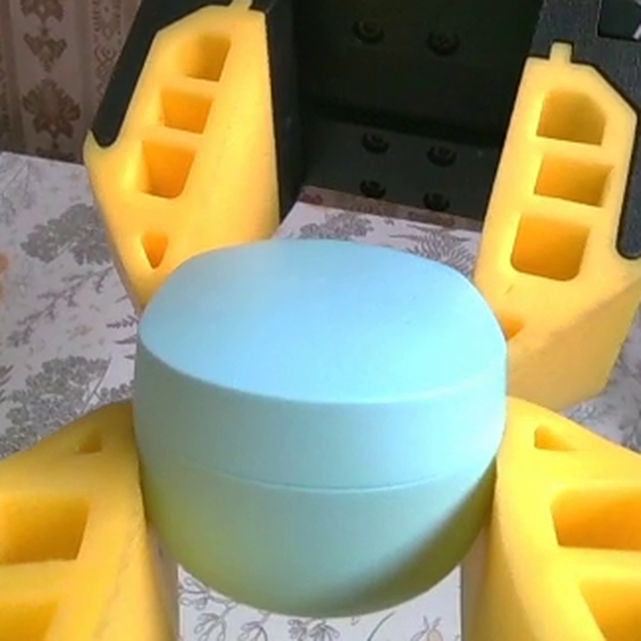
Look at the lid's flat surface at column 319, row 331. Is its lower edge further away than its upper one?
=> No.
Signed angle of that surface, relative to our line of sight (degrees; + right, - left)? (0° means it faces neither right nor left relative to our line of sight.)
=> 4
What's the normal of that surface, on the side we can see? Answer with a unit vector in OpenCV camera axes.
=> x=0.03, y=-0.87, z=-0.49
